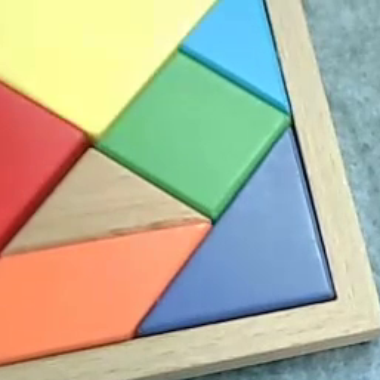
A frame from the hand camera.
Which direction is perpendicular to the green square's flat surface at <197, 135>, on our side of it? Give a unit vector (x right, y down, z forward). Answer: (-0.14, -0.48, -0.87)
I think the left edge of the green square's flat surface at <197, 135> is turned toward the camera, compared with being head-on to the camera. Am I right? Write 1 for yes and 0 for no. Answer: 0
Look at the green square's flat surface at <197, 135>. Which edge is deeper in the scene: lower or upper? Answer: The upper edge.
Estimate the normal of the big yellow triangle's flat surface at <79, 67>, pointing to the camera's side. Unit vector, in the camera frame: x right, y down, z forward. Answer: (-0.14, -0.51, -0.85)
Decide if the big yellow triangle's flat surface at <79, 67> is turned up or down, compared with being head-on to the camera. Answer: Up.
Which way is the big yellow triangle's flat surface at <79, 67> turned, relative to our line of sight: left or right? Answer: Left.
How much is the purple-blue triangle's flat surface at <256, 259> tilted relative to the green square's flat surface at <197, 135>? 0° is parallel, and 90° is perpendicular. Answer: 2 degrees.
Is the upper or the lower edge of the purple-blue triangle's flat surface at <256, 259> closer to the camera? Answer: The lower edge.
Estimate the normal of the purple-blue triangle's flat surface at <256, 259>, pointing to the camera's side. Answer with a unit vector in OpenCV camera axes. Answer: (-0.13, -0.45, -0.88)
